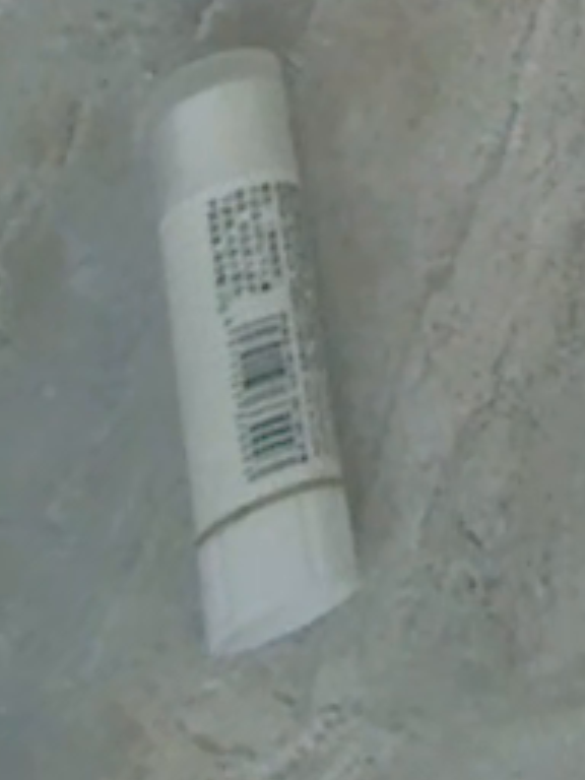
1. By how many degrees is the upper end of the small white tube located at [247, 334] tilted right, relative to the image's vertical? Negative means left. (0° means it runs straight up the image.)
-6
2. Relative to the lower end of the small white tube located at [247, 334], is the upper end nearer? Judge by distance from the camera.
nope
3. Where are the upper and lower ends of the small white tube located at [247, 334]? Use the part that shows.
[216, 54] and [281, 637]
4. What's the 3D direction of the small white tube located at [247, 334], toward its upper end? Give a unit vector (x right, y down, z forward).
x=-0.23, y=-0.94, z=0.26
